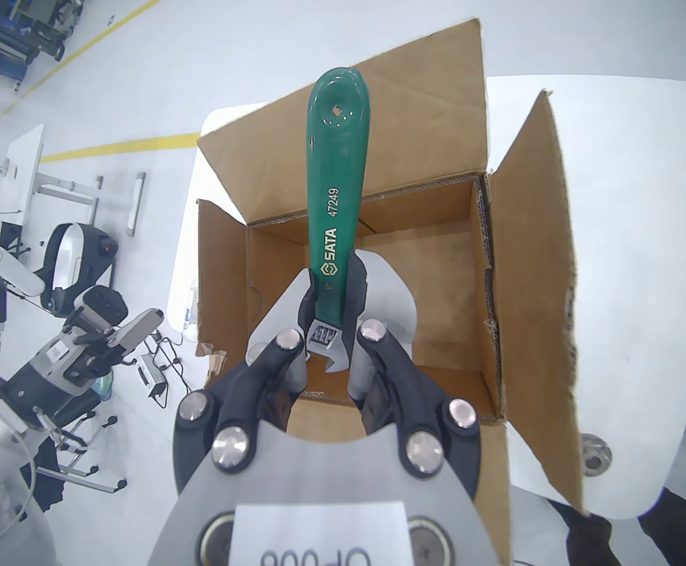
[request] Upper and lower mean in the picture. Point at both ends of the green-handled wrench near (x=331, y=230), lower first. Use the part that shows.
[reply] (x=326, y=370) and (x=337, y=67)
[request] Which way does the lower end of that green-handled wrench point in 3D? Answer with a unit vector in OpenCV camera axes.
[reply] (-0.06, 0.86, 0.51)
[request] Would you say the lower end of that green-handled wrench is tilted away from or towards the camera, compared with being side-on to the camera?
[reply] Away
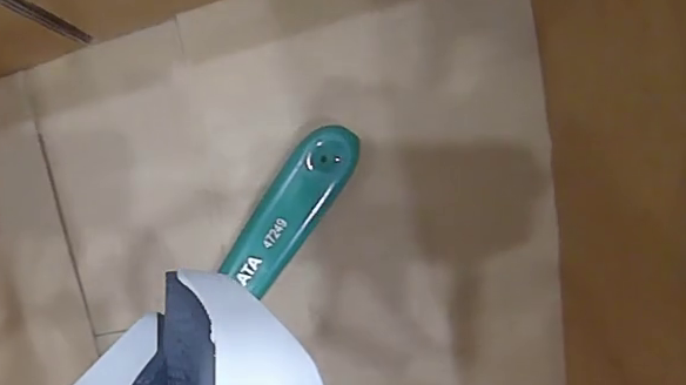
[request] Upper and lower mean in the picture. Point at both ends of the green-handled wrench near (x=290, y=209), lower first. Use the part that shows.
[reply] (x=240, y=287) and (x=342, y=125)
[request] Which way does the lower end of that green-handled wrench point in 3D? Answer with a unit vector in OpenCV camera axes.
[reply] (-0.54, 0.84, 0.05)
